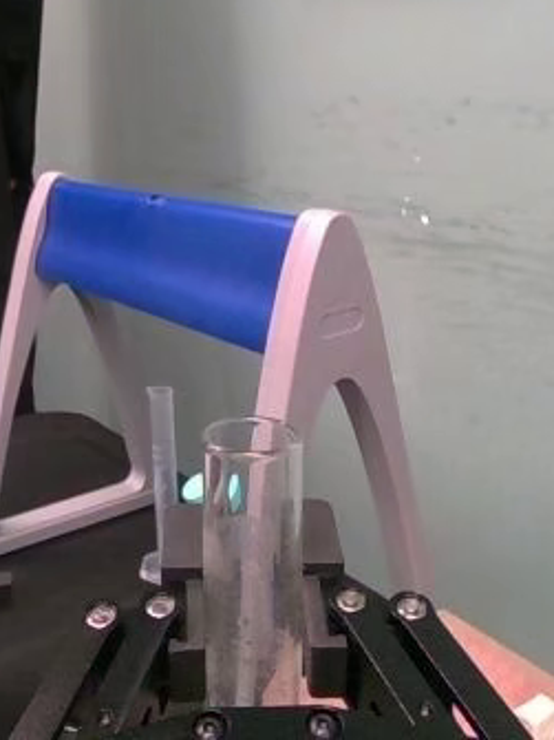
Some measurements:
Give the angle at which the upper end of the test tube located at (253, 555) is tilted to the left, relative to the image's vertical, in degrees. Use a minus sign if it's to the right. -1
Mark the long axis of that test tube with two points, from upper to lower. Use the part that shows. (255, 418) and (250, 708)
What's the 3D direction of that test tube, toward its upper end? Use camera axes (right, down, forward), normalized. (0.02, -1.00, -0.03)
